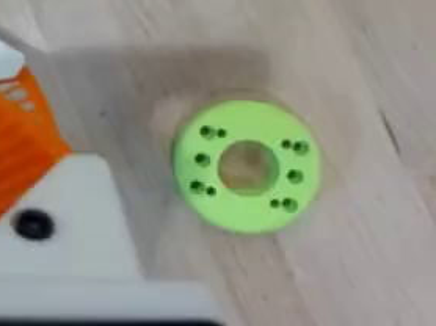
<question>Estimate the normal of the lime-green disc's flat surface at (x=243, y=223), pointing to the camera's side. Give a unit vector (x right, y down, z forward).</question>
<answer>(0.22, 0.16, -0.96)</answer>
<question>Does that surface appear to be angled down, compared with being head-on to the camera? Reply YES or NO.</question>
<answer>YES</answer>
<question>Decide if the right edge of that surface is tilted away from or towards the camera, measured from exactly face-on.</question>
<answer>away</answer>
